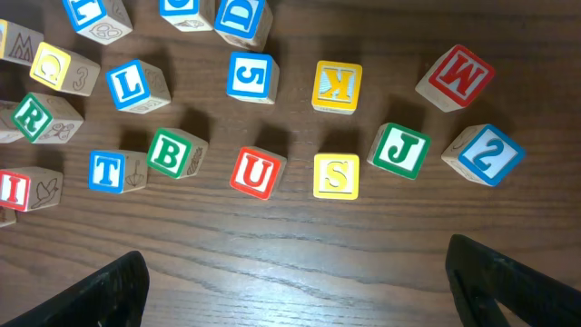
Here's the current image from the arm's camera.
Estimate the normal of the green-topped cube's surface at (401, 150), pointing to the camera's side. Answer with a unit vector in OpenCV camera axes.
[-0.15, 0.05, -0.99]

